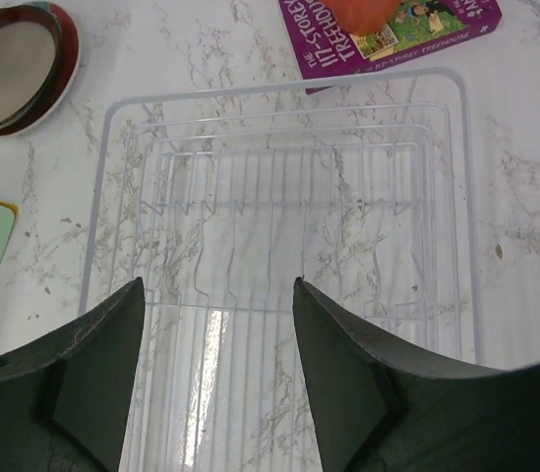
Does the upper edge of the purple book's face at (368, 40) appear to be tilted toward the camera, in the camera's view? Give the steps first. Normal (right, down, forward): x=-0.16, y=-0.19, z=-0.97
Result: no
